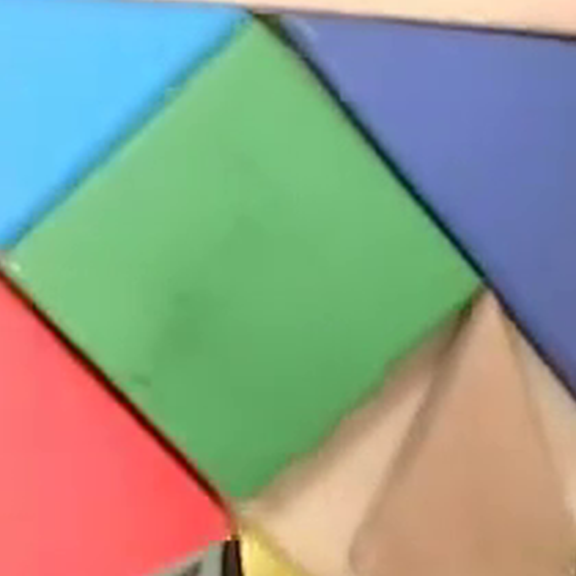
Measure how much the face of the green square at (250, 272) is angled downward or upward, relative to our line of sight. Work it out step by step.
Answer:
Normal (right, down, forward): x=0.10, y=0.09, z=-0.99
Result: downward by 5°
